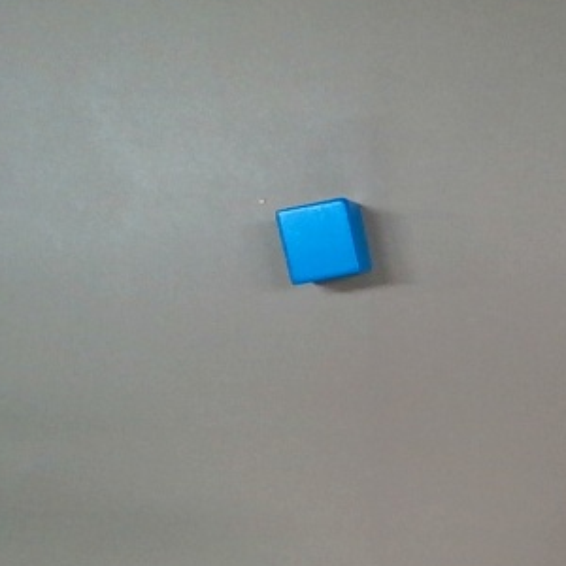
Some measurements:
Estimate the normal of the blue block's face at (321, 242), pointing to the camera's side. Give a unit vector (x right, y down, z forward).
x=-0.26, y=0.01, z=-0.97
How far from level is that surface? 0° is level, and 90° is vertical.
3°.
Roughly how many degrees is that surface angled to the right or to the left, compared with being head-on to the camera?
12° to the left.
